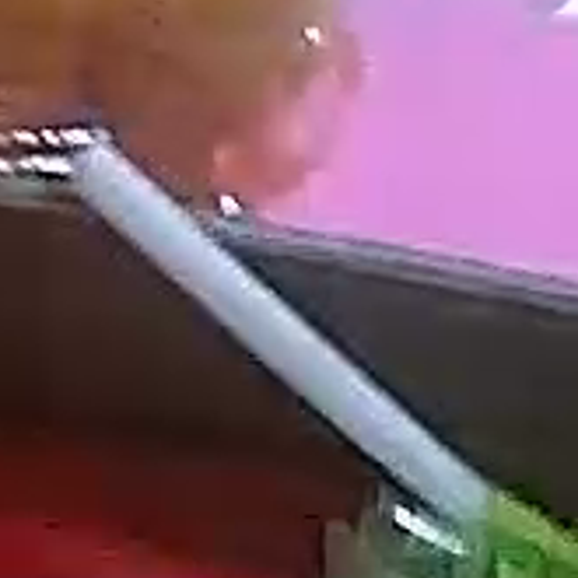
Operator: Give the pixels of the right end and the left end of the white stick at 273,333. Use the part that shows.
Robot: 478,521 and 67,146
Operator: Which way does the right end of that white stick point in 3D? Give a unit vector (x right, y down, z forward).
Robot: (0.72, 0.67, 0.20)
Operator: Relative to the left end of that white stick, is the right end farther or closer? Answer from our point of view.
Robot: farther
